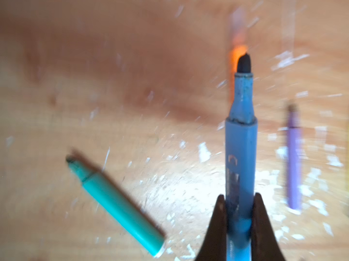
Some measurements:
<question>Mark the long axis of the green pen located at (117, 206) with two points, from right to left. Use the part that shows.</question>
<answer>(163, 251) and (67, 156)</answer>
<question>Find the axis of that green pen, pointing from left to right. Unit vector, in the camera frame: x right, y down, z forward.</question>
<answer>x=0.64, y=0.77, z=0.03</answer>
